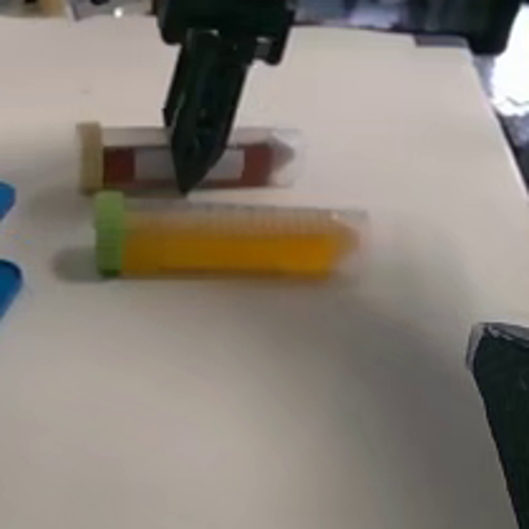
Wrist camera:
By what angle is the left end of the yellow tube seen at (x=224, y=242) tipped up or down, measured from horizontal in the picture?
up by 3 degrees

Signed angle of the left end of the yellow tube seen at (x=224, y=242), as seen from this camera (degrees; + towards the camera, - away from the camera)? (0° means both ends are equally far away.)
8

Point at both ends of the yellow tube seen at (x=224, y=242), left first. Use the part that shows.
(x=93, y=236) and (x=360, y=249)

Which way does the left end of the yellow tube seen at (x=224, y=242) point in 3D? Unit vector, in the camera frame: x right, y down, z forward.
x=-0.98, y=-0.05, z=-0.17

